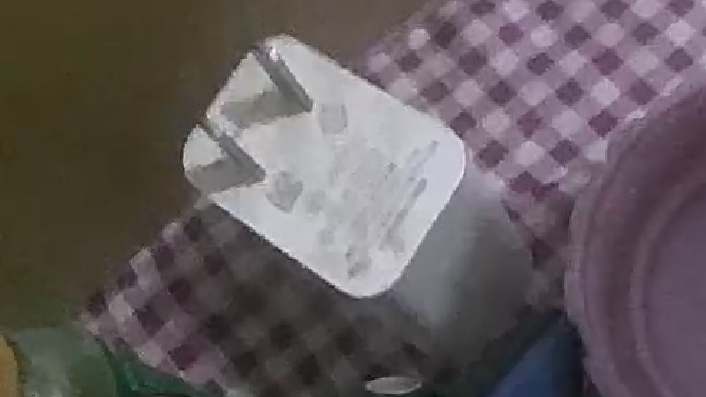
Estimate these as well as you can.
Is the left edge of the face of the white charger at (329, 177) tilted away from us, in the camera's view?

yes

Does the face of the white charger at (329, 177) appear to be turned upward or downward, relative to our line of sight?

up

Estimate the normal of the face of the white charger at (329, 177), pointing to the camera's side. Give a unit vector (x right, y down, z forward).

[-0.33, -0.34, -0.88]

